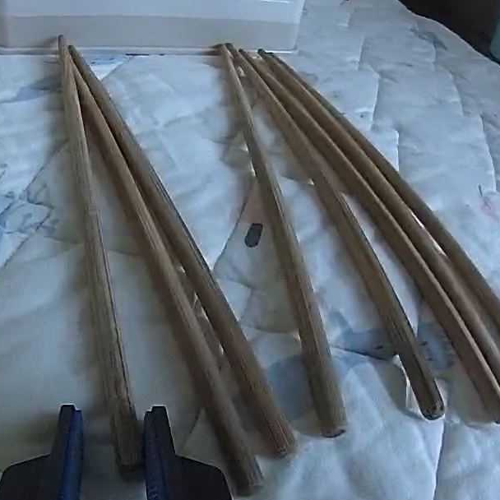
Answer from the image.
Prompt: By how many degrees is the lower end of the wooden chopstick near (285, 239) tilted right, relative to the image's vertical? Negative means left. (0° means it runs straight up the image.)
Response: 16

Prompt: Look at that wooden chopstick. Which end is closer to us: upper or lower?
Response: Lower

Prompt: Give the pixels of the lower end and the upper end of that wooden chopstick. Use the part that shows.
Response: (333, 436) and (219, 47)

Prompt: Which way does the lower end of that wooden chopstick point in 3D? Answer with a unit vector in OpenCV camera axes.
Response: [0.16, 0.73, -0.67]

